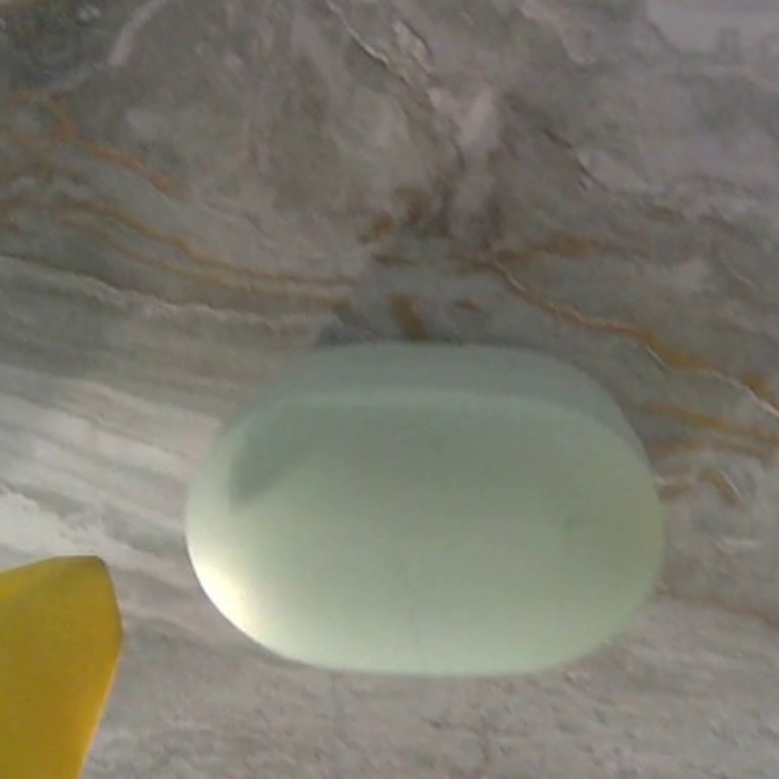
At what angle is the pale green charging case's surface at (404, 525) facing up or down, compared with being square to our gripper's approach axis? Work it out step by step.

Normal (right, down, forward): [-0.13, 0.23, -0.97]
Fingers: [0.09, -0.54, 0.84]
Result: up by 19°

